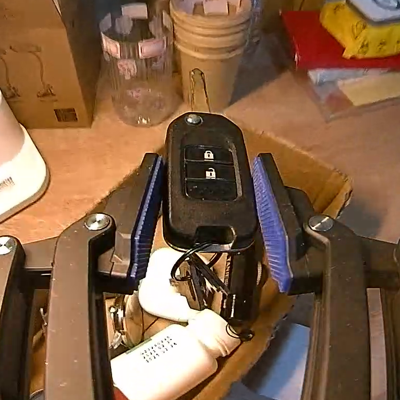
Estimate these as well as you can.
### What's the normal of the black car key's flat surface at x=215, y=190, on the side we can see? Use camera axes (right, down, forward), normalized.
[0.10, -0.52, -0.85]

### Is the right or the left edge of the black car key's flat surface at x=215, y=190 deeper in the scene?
Right

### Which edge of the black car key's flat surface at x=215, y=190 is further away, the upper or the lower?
Upper

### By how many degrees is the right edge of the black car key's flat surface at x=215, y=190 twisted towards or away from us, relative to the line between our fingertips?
Away by 6°

